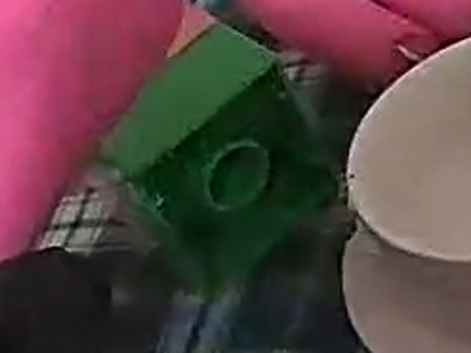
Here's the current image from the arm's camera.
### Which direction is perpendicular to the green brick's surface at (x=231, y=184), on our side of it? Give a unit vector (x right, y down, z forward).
x=0.47, y=0.36, z=-0.81

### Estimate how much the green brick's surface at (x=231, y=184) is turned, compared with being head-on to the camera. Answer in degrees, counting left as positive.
-30

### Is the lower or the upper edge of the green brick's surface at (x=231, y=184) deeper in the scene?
the lower edge

